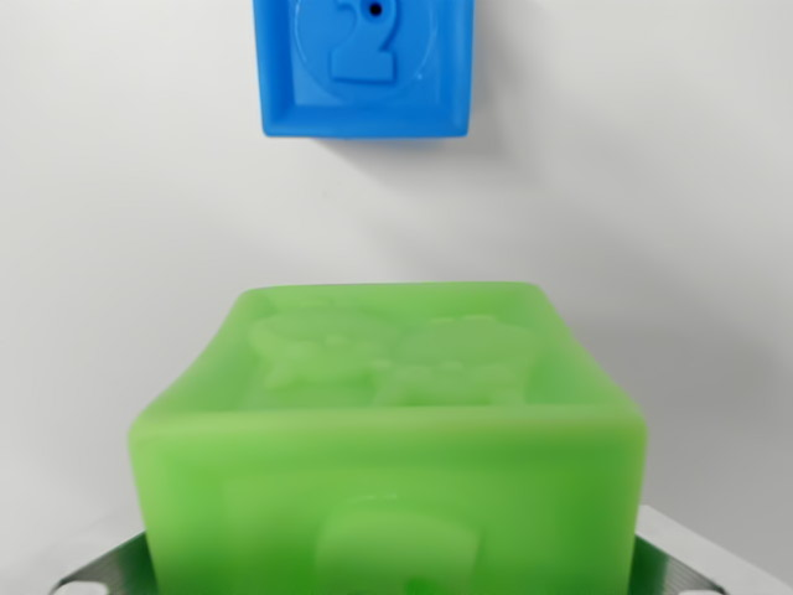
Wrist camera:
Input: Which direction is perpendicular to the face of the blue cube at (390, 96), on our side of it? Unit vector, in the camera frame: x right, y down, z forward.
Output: x=-0.02, y=0.30, z=-0.95
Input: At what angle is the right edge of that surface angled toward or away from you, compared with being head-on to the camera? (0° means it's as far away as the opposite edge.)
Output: toward me by 2 degrees
